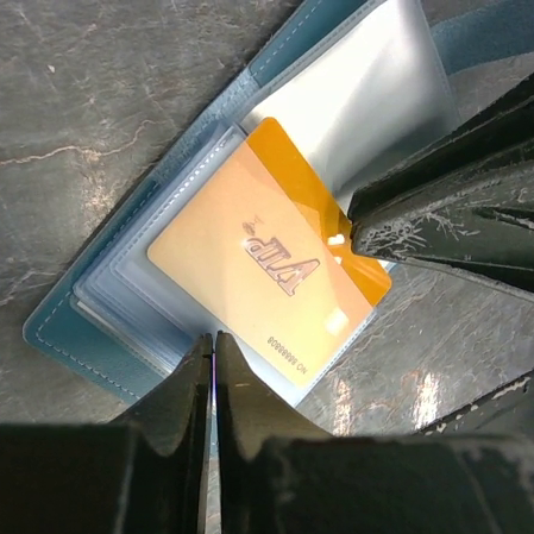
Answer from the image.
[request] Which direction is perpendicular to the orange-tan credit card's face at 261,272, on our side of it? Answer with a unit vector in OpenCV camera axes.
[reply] x=0.49, y=0.26, z=-0.83
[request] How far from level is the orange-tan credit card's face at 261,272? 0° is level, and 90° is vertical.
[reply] 7°.
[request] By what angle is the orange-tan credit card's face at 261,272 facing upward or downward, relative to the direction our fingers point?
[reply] Up by 30°.
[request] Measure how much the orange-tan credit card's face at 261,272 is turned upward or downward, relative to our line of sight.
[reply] Down by 18°.
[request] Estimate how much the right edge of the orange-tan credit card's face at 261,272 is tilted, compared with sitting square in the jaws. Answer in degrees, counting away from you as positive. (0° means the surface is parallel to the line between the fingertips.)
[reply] 24
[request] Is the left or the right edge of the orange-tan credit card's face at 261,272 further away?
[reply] Right.
